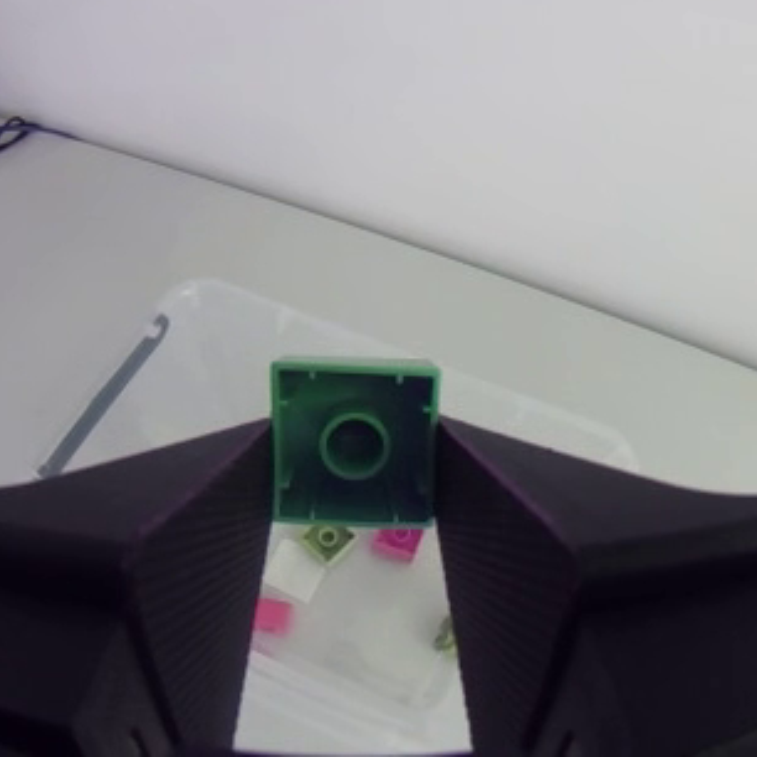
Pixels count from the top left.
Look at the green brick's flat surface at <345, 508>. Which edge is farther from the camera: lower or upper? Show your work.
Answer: Normal (right, down, forward): x=0.03, y=0.14, z=-0.99
Result: The lower edge
